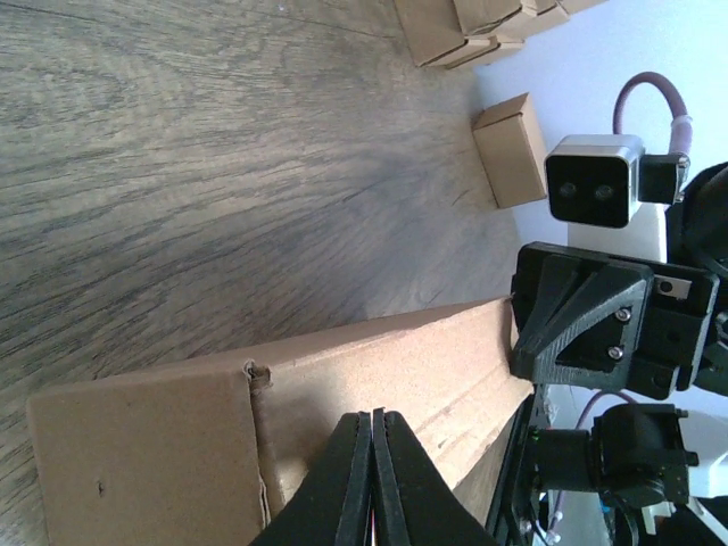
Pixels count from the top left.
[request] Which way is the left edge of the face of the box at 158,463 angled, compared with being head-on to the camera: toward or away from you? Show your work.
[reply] Normal (right, down, forward): x=-0.53, y=0.05, z=-0.84
Result: Away
